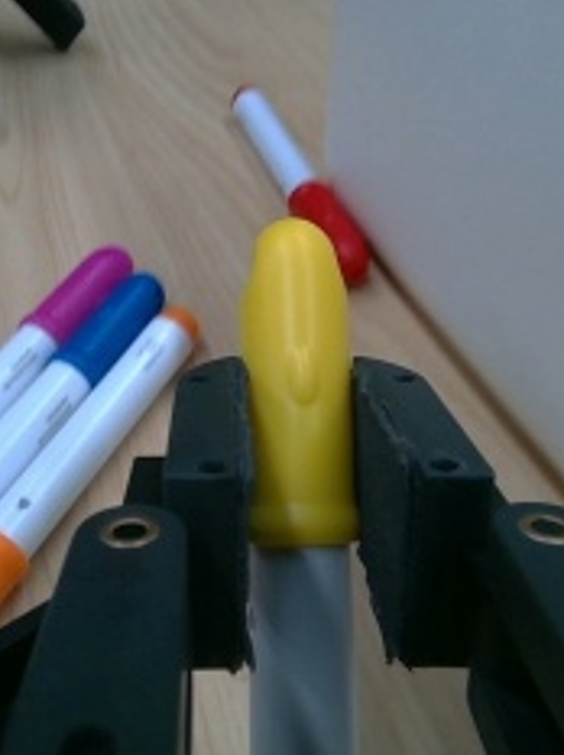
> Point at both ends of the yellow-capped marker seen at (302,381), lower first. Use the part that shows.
(301,546) and (302,218)
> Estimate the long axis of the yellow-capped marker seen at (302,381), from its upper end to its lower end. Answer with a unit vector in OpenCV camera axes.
[-0.01, 0.92, -0.38]
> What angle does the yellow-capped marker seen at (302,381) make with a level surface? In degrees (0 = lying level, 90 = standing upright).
20 deg.
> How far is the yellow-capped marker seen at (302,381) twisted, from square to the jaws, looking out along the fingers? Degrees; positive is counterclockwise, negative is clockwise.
-3
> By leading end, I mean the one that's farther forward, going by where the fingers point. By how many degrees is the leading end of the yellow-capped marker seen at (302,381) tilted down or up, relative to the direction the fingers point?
Up by 49 deg.
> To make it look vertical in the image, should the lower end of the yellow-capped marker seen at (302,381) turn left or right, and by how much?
0 deg.
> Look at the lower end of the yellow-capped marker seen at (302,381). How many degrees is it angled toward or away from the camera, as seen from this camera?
Toward by 24 deg.
